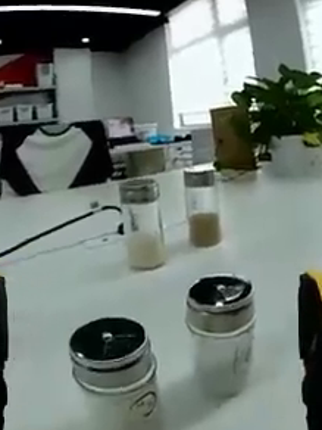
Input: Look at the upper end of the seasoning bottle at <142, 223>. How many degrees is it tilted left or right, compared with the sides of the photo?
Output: 4° left.
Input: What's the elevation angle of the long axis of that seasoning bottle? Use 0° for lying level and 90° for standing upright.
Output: 88°.
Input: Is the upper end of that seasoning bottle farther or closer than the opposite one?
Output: Closer.
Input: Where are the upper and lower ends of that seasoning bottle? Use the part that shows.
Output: <139, 178> and <146, 268>
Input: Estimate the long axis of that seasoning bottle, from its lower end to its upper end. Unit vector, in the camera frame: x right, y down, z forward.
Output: (-0.06, -0.96, -0.27)
